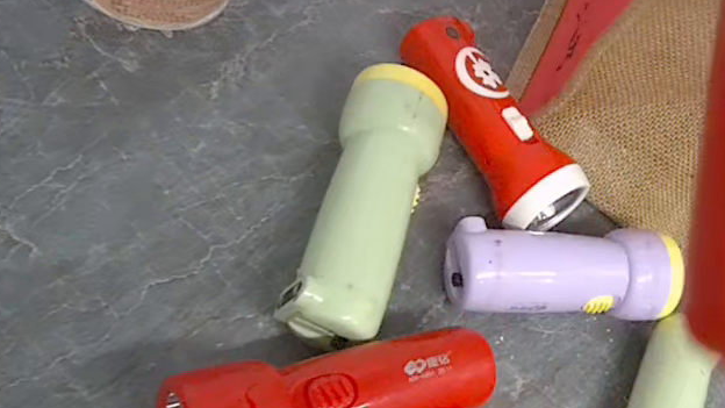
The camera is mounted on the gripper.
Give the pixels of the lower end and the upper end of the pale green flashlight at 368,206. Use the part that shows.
330,348 and 405,66
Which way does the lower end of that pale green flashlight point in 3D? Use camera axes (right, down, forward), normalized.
x=-0.23, y=0.82, z=-0.52
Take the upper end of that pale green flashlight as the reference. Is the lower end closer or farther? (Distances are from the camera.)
closer
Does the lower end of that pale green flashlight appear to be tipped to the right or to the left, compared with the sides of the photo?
to the left
